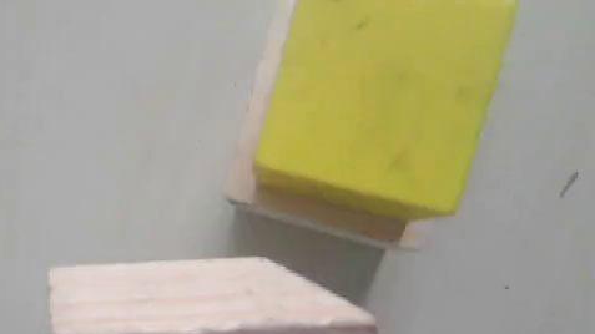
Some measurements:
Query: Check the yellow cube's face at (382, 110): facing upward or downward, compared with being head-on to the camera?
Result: up
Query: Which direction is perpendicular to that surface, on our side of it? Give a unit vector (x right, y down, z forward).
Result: x=0.04, y=-0.11, z=-0.99
